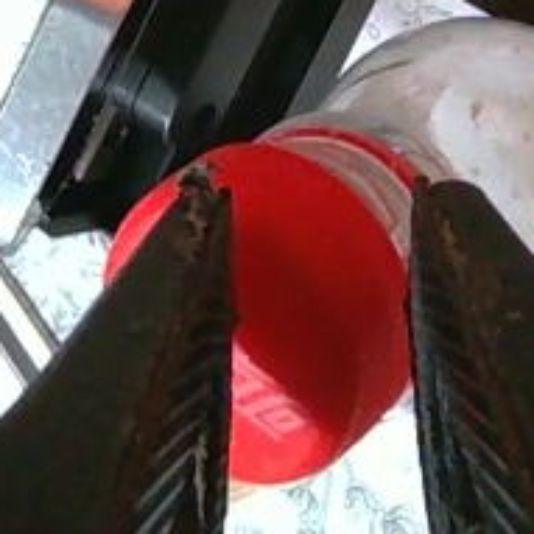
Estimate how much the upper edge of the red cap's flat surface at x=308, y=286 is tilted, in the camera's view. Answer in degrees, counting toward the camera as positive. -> -2
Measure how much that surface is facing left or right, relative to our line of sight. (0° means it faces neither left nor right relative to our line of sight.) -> right by 2 degrees
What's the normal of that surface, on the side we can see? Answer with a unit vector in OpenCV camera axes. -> x=0.00, y=-0.06, z=-1.00
